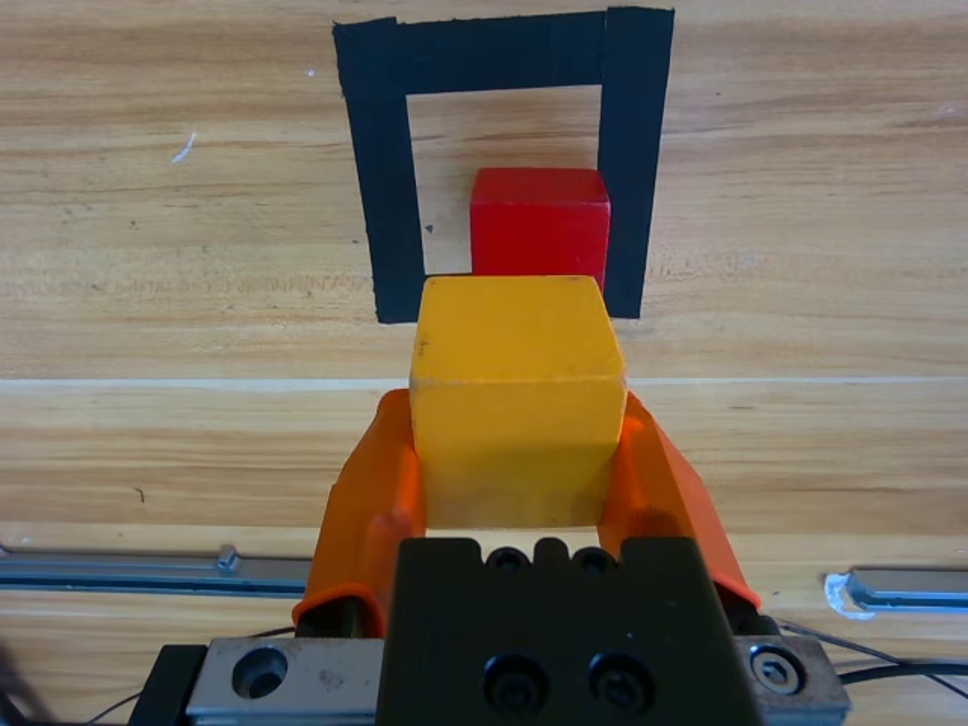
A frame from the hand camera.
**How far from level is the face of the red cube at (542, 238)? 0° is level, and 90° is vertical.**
0 deg

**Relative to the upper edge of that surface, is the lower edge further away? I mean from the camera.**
yes

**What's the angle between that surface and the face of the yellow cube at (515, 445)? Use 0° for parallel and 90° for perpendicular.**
5 deg

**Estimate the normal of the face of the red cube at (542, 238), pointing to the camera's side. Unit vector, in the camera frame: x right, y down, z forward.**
x=-0.06, y=0.53, z=-0.85

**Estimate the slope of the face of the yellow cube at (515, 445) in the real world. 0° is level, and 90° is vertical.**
4 deg

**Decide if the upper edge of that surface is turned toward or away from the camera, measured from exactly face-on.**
toward

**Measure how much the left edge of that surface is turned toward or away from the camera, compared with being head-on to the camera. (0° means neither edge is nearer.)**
toward by 4 deg

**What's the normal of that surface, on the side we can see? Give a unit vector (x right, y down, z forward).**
x=0.01, y=0.55, z=-0.84

